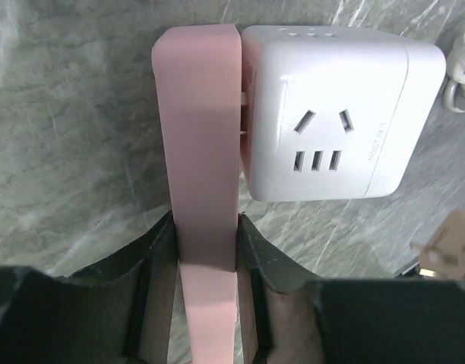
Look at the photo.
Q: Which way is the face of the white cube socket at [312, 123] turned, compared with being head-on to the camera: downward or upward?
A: Down
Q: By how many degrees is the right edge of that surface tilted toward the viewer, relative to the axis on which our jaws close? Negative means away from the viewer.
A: -8
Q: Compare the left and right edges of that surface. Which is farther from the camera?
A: Right
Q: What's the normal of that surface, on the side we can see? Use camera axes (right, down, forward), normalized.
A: [0.16, 0.51, -0.84]
